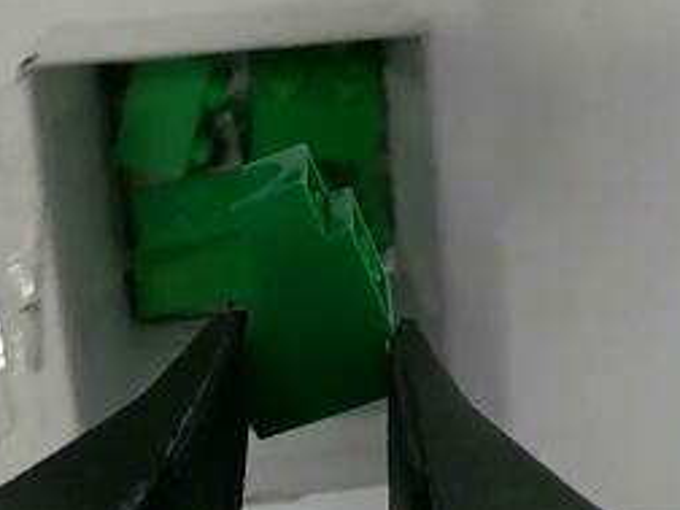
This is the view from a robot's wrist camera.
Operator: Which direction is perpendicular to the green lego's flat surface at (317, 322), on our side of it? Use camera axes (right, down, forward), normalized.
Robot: (0.06, 0.31, -0.95)
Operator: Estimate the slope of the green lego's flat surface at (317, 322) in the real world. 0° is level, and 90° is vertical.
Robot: 4°
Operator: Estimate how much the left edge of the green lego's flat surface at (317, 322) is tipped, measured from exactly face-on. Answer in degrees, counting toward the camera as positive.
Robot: 2
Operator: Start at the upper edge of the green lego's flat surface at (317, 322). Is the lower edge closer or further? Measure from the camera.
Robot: further
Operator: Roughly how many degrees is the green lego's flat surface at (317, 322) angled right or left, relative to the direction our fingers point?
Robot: right by 6°
